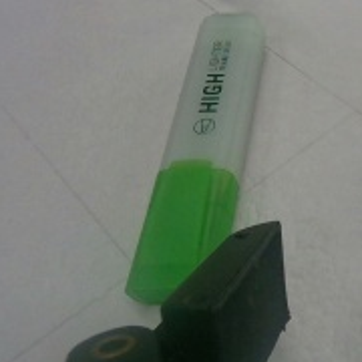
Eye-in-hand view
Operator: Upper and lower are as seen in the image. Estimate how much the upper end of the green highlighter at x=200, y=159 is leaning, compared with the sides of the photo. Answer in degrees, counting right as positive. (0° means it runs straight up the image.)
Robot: 14
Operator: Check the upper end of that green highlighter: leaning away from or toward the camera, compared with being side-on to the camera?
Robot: away from the camera
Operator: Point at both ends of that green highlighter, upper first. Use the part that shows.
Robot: x=237, y=9 and x=166, y=305
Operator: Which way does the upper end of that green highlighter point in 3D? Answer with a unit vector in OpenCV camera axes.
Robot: [0.21, -0.81, 0.55]
